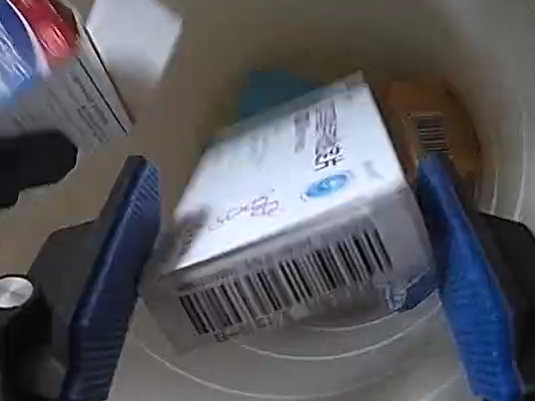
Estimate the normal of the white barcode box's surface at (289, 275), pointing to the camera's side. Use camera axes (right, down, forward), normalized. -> [0.00, 0.27, -0.96]
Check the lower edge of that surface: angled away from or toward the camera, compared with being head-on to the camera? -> away from the camera
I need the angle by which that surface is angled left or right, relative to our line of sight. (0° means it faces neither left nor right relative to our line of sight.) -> right by 2°
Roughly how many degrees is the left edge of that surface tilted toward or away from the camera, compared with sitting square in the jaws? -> toward the camera by 2°
